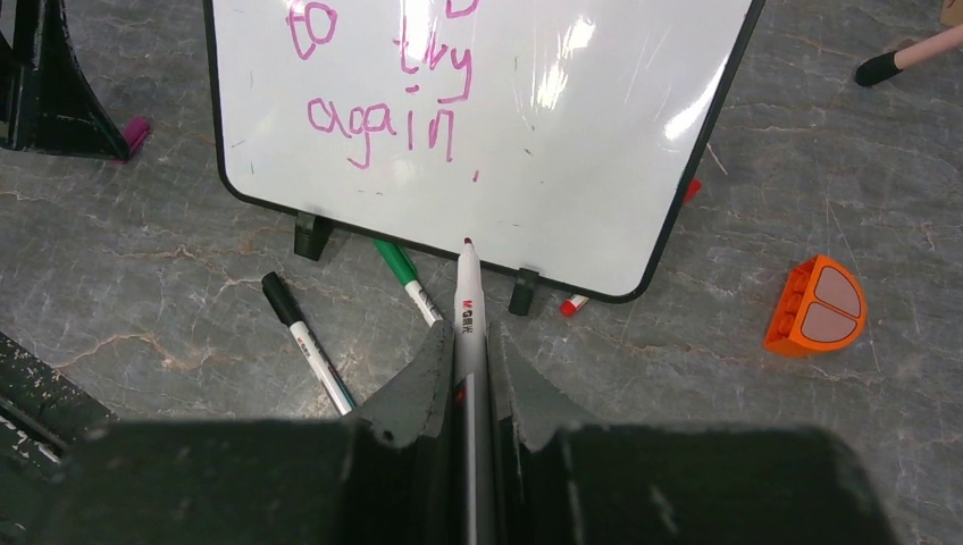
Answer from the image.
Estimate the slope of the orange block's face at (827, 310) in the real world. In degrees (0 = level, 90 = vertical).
0 deg
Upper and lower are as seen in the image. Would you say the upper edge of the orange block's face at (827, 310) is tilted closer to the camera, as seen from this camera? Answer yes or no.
no
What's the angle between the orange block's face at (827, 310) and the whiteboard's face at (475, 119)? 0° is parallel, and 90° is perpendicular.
47 deg
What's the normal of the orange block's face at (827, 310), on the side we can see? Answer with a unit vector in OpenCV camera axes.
[-0.02, -0.32, -0.95]
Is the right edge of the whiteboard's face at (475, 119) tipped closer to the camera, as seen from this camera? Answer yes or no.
yes
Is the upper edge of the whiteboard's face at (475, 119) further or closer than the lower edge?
closer
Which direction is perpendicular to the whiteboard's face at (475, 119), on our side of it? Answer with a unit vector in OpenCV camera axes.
[-0.23, 0.45, -0.86]
